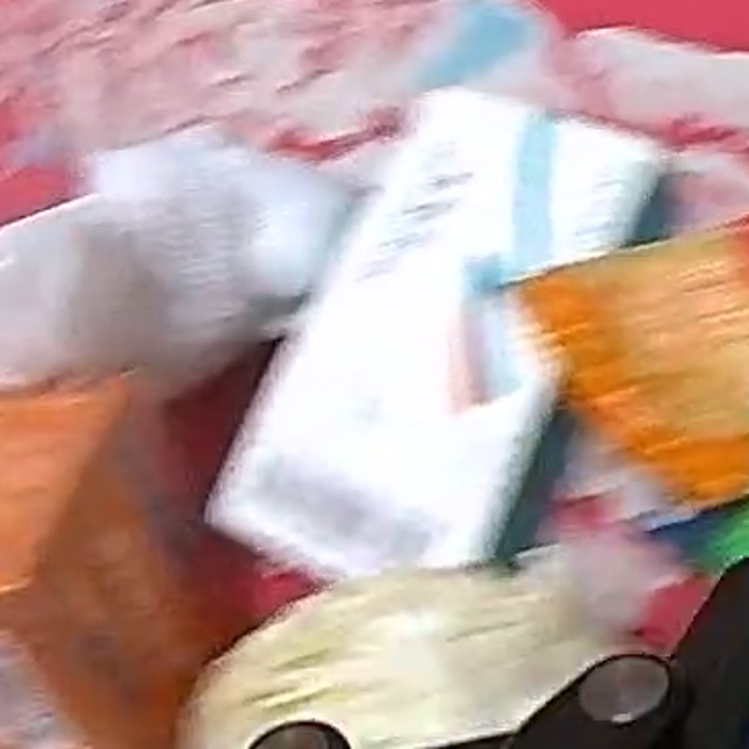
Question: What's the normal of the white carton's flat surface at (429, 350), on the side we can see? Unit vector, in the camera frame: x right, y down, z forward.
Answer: x=-0.41, y=-0.45, z=-0.79

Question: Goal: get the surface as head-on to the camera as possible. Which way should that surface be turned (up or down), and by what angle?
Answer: Turn it 30 degrees down

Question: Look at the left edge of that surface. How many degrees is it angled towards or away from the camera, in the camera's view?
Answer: 25 degrees away

